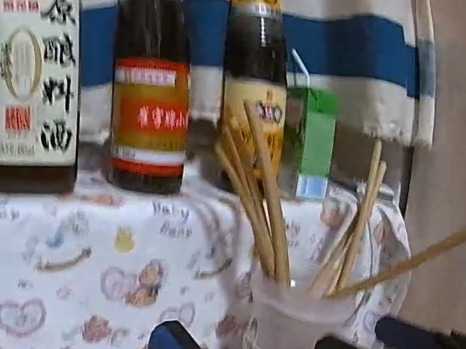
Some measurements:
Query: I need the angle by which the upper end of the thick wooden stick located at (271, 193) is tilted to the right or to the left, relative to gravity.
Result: left by 22 degrees
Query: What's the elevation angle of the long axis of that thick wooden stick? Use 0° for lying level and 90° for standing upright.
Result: 68 degrees
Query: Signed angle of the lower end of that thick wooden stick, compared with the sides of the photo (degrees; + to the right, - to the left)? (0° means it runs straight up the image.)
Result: 11
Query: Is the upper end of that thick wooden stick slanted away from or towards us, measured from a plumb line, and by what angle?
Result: away by 1 degree
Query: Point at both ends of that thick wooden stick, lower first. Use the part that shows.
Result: (284, 288) and (248, 100)
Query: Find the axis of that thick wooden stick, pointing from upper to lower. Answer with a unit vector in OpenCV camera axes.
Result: x=0.23, y=0.97, z=0.05
